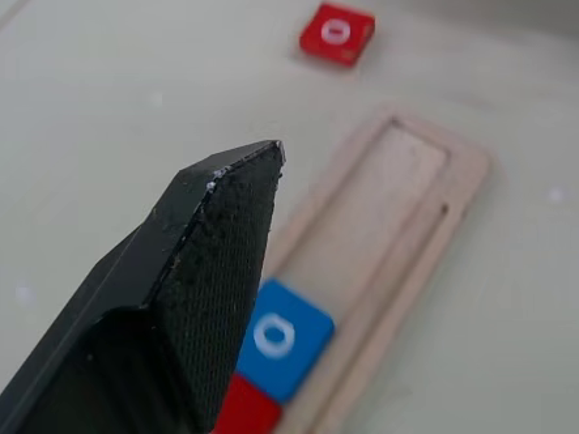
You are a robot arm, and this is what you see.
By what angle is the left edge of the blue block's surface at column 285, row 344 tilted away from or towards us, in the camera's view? 5° away from us.
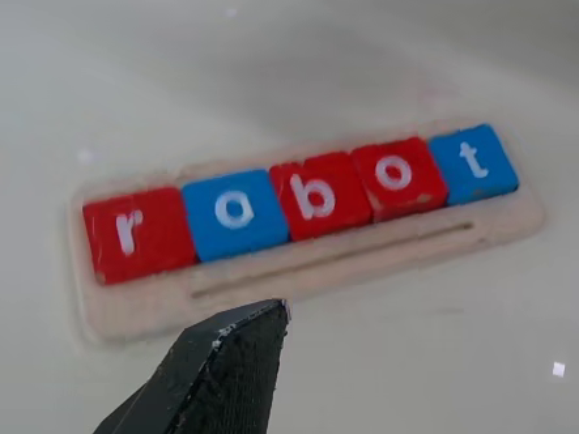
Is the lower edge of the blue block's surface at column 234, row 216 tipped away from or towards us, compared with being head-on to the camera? Towards us.
